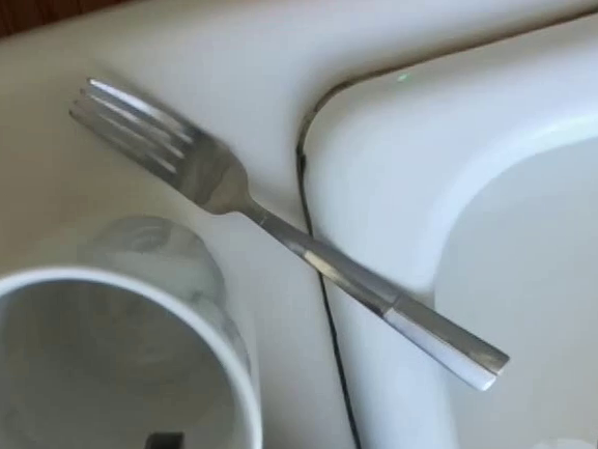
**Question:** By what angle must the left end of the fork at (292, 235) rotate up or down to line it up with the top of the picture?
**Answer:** turn it down by 35°

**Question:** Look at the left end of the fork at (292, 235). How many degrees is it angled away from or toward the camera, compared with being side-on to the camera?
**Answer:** away by 1°

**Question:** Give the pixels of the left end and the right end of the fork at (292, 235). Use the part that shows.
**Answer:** (81, 88) and (496, 377)

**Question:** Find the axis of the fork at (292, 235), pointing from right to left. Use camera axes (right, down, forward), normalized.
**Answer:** [-0.82, -0.57, 0.01]

